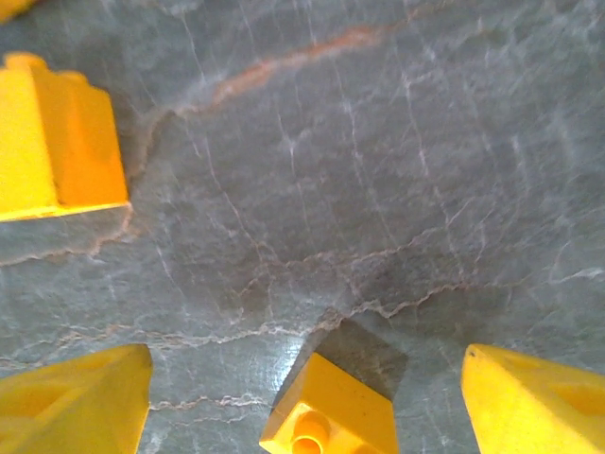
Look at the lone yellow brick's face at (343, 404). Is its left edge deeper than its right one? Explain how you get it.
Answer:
Normal (right, down, forward): x=0.46, y=-0.83, z=-0.31
Result: no
